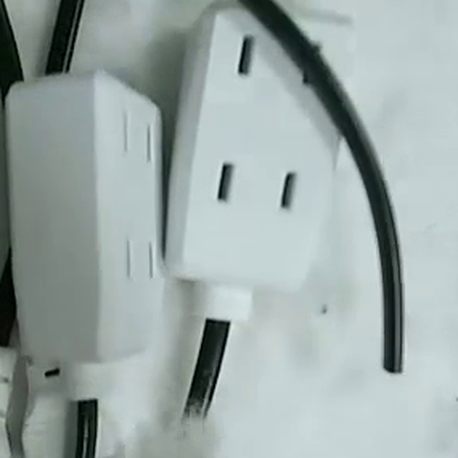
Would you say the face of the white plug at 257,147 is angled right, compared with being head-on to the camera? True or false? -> true
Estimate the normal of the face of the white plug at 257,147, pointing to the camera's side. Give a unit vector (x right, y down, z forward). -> [0.25, 0.06, -0.97]
